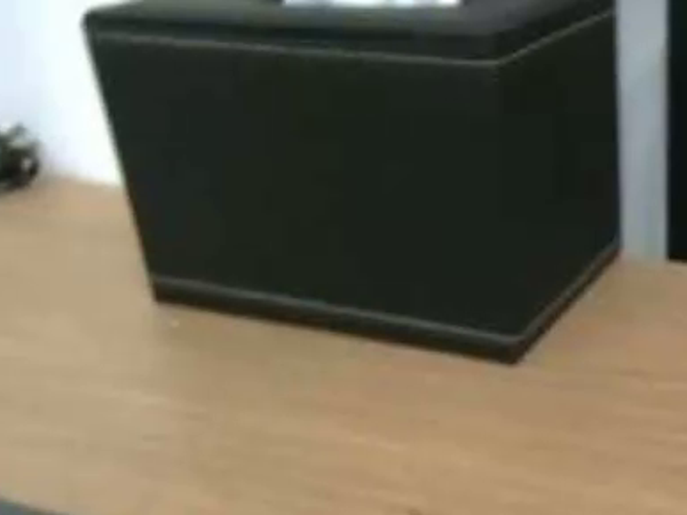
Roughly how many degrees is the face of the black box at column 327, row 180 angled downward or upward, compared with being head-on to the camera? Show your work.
Normal (right, down, forward): [-0.58, 0.32, -0.75]
Result: Down by 19 deg
